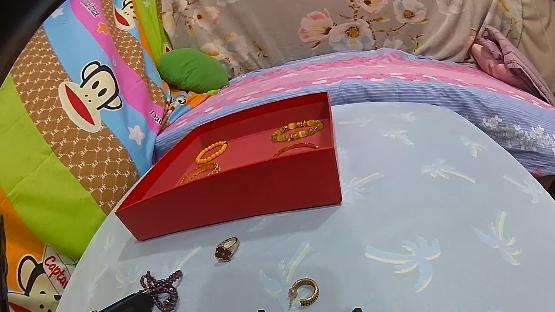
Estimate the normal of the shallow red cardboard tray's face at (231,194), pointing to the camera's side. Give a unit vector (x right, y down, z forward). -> x=-0.13, y=0.48, z=-0.87
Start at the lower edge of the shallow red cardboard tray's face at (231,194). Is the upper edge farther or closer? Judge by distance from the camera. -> Closer.
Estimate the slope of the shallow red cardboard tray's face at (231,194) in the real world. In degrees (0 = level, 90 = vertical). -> 89°.
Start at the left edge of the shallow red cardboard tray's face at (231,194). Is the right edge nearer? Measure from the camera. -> Yes.
